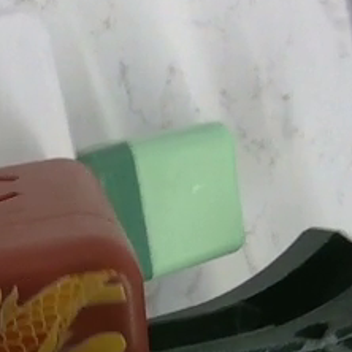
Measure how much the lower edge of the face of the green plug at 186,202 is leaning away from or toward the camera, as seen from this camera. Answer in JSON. {"direction": "away", "degrees": 4}
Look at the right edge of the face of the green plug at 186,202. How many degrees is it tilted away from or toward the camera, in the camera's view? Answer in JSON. {"direction": "away", "degrees": 34}
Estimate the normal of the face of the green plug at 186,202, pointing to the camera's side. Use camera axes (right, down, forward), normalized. (0.55, 0.02, -0.84)
